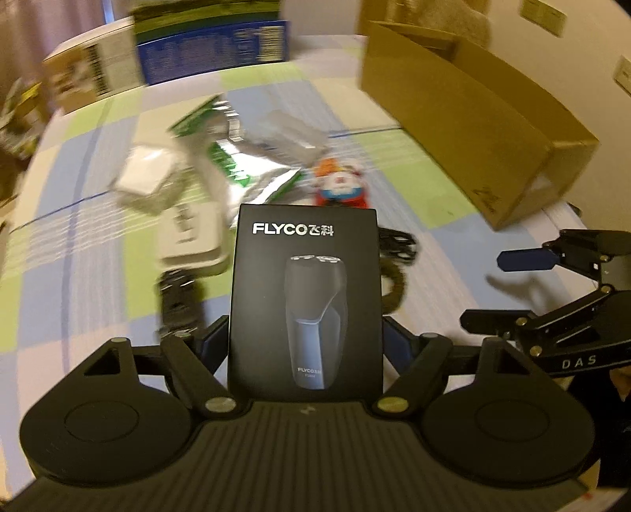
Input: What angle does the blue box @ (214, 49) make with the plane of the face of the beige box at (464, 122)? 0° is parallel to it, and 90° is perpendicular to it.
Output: 87°
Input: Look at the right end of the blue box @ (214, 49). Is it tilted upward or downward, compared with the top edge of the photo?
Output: Up
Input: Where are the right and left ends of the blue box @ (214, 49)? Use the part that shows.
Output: (289, 40) and (141, 68)
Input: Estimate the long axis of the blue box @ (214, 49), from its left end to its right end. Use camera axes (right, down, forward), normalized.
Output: [0.93, -0.26, 0.25]
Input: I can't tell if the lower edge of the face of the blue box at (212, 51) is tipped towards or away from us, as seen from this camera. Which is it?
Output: Away
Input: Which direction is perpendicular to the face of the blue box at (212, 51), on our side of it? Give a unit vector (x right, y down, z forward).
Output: [0.35, 0.80, -0.49]
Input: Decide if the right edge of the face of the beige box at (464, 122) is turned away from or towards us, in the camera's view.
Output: Towards
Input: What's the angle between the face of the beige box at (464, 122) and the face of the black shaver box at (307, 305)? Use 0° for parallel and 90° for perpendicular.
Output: 86°
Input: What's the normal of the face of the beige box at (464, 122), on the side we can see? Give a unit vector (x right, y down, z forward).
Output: [-0.92, 0.31, -0.25]
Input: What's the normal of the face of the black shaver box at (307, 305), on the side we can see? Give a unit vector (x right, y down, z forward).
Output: [0.07, -0.33, -0.94]
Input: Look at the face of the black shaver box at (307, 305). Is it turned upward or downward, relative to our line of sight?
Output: Up
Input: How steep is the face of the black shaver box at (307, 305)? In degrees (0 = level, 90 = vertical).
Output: 13°
